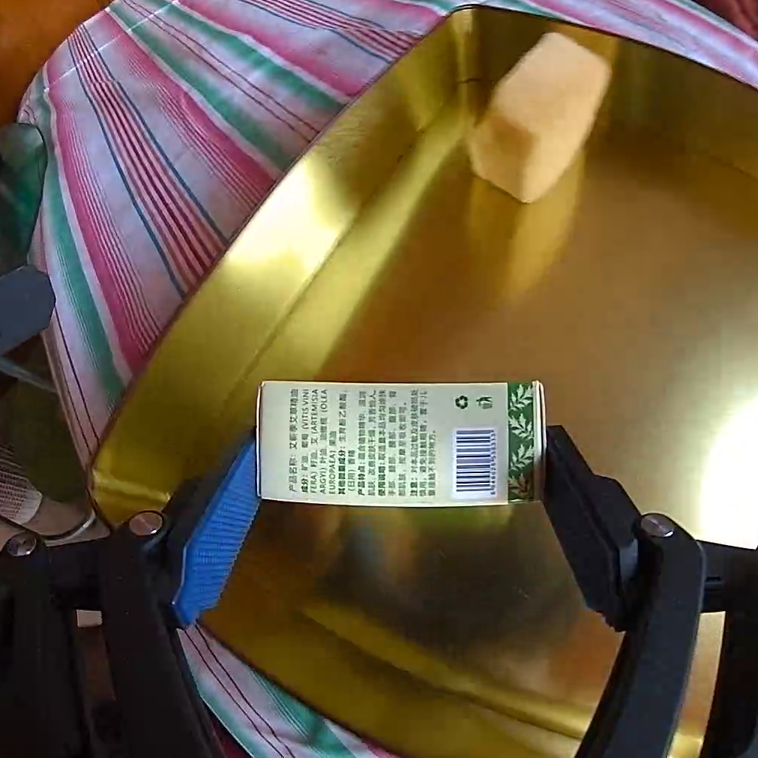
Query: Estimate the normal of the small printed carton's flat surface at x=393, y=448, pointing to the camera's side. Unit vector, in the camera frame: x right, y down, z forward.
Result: x=-0.13, y=-0.20, z=-0.97
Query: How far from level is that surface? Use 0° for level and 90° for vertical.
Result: 8 degrees
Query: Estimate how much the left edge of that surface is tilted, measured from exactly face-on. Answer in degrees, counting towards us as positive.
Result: -6
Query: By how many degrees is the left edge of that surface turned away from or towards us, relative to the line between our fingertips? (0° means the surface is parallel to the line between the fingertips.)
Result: 5 degrees away from us
